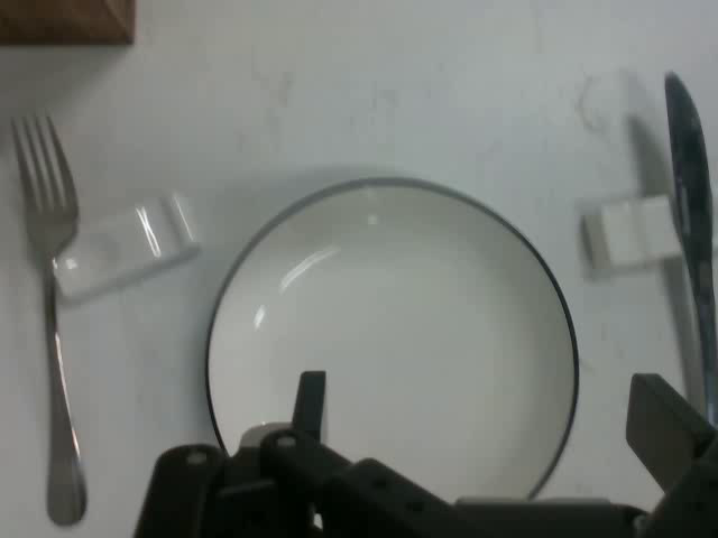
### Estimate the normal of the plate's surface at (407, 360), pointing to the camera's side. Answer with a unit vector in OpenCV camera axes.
x=0.05, y=-0.06, z=-1.00

